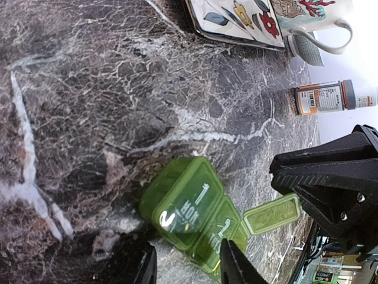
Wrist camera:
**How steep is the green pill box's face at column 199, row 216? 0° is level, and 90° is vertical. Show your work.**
Normal (right, down, forward): (0.67, -0.07, -0.74)
Up: (0.71, -0.05, -0.70)
Result: 4 deg

